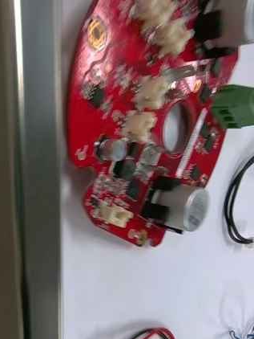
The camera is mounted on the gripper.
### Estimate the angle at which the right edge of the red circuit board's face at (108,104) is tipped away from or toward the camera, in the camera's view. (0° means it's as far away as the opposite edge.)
41 deg away.

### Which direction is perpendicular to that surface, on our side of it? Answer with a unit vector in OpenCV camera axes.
(0.69, 0.09, -0.72)

